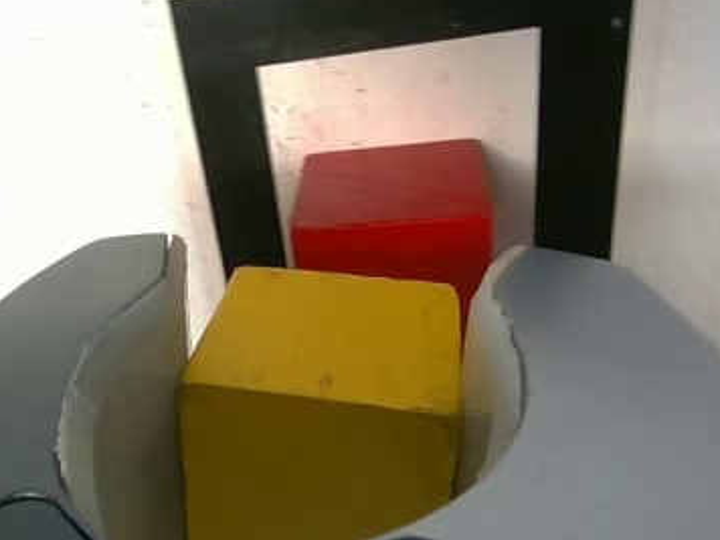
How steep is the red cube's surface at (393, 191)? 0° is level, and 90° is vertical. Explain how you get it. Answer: Normal (right, down, forward): x=-0.08, y=-0.86, z=-0.51
Up: x=-0.02, y=0.51, z=-0.86
Result: 90°
